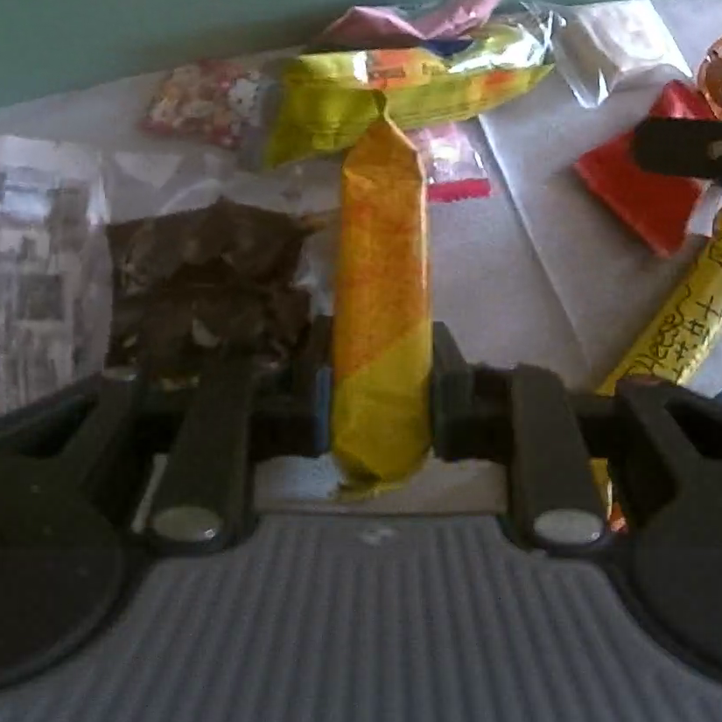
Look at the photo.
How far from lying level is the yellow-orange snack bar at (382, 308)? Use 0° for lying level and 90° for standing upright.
8 deg
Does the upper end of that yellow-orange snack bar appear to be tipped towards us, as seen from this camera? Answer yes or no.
no
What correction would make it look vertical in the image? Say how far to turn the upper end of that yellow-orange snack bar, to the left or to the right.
turn it 1 deg left
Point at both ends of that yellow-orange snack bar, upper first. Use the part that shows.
(385, 118) and (378, 496)
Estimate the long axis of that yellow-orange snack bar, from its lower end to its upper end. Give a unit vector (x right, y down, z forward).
(0.03, -0.94, 0.34)
